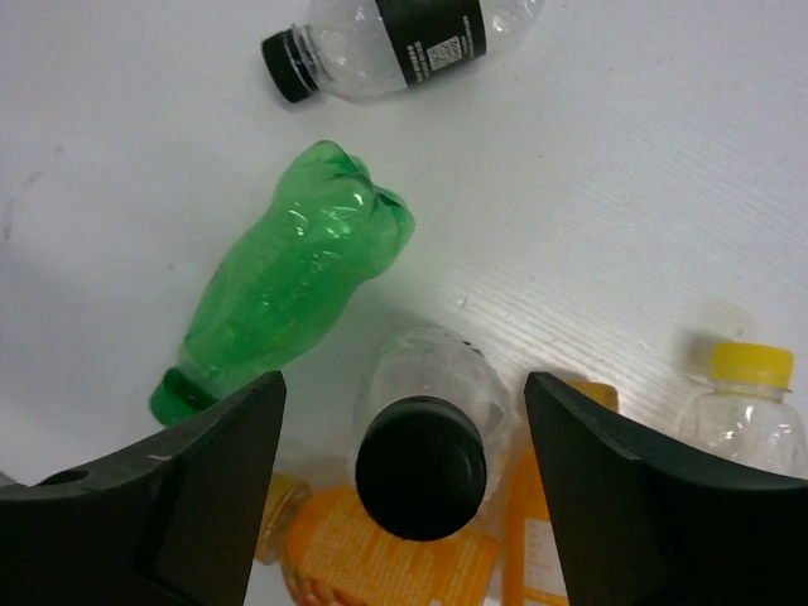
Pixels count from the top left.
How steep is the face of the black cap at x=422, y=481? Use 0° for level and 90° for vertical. 3 degrees.
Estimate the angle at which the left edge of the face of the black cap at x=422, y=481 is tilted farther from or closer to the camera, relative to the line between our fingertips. 2 degrees farther from the camera.
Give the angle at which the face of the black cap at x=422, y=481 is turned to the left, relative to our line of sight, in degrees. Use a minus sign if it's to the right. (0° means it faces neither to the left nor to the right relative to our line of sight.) 0
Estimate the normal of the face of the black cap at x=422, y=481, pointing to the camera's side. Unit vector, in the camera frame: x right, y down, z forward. x=-0.04, y=-0.09, z=-1.00
